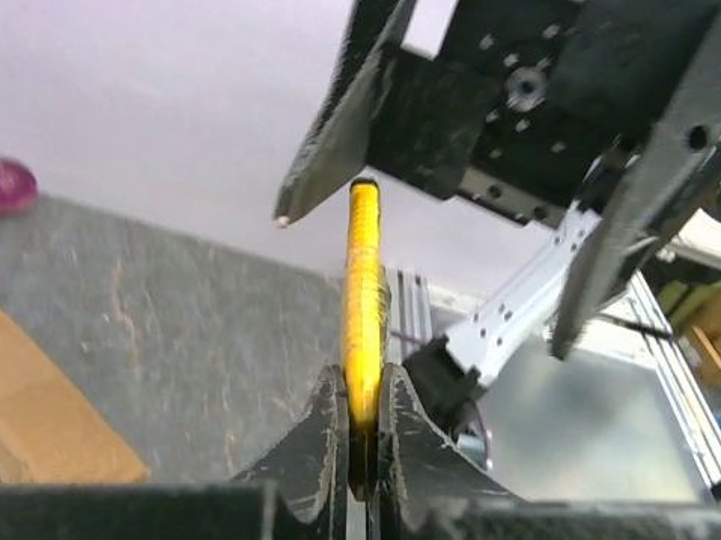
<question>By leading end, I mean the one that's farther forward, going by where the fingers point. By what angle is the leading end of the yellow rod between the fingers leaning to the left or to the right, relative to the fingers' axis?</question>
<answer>0°</answer>
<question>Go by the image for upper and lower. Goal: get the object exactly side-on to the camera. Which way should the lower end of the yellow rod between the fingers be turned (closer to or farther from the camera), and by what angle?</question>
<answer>turn it farther from the camera by 50°</answer>
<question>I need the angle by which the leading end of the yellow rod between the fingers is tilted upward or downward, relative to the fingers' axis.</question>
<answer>down by 7°</answer>
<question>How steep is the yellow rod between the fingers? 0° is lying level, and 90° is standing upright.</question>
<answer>0°</answer>
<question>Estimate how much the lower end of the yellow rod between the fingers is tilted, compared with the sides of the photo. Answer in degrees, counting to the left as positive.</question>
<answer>1</answer>
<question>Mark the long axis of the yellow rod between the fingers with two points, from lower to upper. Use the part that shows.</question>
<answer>(361, 432) and (366, 179)</answer>
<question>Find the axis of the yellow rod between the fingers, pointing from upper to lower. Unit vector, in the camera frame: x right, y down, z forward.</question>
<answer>[-0.02, 0.63, -0.78]</answer>
